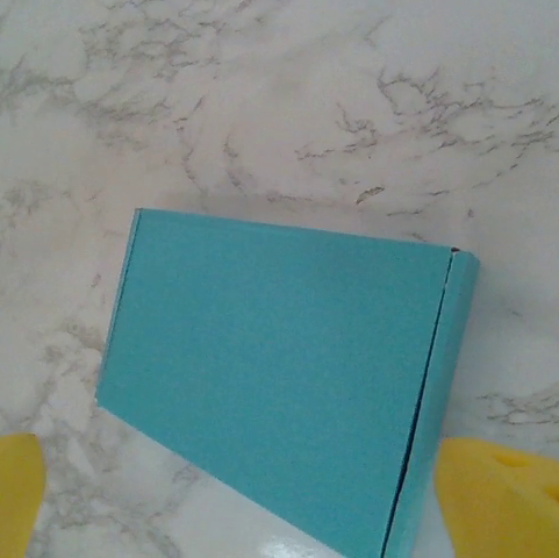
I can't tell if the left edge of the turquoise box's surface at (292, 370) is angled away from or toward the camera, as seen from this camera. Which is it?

away from the camera

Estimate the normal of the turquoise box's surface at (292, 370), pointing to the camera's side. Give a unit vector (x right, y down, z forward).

x=-0.53, y=-0.12, z=-0.84

